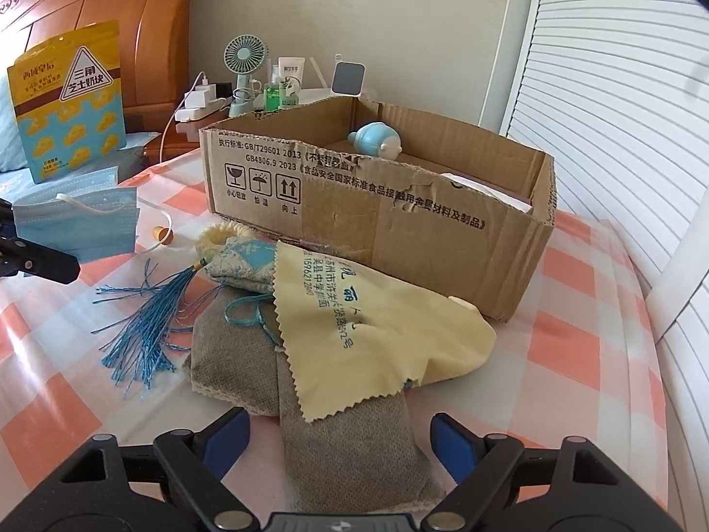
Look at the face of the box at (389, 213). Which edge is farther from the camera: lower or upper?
Lower.
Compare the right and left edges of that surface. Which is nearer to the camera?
Right.
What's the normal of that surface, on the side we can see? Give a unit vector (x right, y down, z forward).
(-0.46, 0.48, -0.75)
